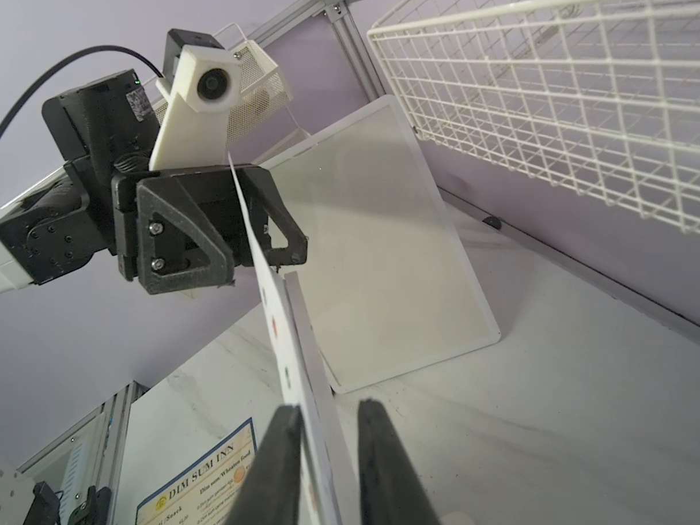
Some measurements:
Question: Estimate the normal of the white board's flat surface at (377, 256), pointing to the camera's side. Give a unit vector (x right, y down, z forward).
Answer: x=-0.11, y=0.45, z=-0.89

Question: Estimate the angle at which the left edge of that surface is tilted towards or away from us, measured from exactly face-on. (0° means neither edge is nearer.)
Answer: 3° away

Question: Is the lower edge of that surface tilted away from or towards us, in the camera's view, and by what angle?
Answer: 26° away

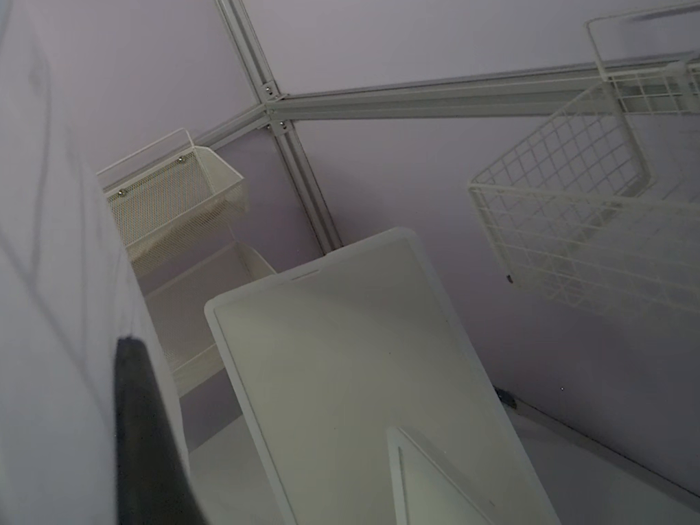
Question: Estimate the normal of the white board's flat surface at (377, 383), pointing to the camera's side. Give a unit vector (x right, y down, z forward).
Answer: x=0.19, y=0.17, z=-0.97

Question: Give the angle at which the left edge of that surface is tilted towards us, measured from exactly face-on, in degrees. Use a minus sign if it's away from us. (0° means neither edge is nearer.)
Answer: 13

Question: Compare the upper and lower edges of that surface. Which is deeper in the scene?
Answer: lower

